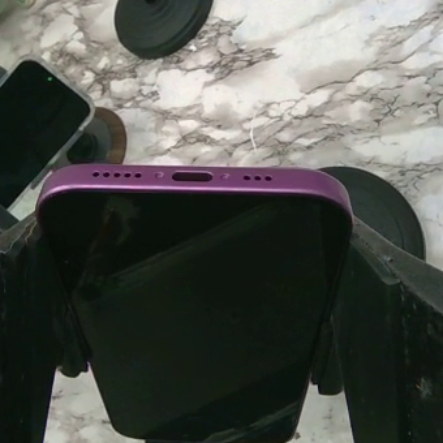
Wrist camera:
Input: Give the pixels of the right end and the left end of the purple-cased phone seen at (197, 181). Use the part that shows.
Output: (352, 184) and (39, 178)
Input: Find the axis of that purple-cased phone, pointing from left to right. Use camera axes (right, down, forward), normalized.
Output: [1.00, 0.02, 0.05]
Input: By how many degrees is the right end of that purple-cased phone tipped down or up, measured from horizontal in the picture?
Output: down by 1 deg
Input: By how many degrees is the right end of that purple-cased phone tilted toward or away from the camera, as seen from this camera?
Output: 0 deg
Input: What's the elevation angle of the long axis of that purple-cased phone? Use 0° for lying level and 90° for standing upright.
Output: 32 deg
